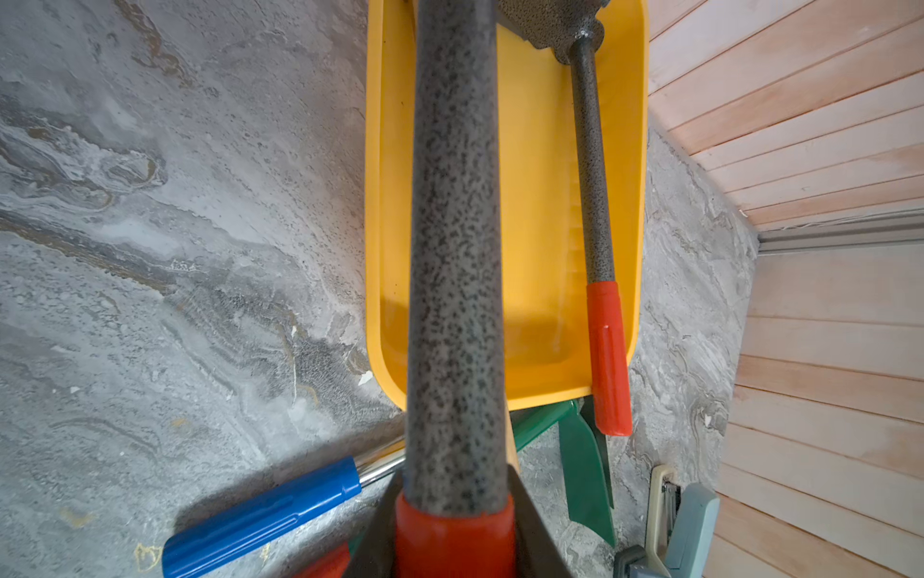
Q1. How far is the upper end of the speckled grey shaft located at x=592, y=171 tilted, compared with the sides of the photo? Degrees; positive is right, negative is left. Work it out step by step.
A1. Ends: upper x=580, y=38; lower x=602, y=282
Result: -5

